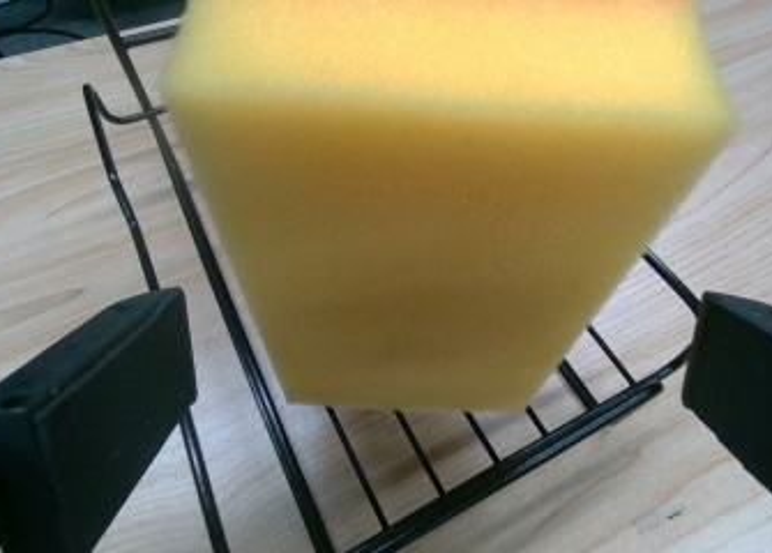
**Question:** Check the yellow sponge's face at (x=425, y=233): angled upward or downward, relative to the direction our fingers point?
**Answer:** down

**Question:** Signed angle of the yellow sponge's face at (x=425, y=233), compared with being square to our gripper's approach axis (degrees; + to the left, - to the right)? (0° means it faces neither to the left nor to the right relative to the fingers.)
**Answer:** 3

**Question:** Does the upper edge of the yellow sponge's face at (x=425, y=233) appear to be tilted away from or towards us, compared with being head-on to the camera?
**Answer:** towards

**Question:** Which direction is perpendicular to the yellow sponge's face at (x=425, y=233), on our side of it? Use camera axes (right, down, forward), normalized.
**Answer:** (-0.04, 0.83, -0.55)

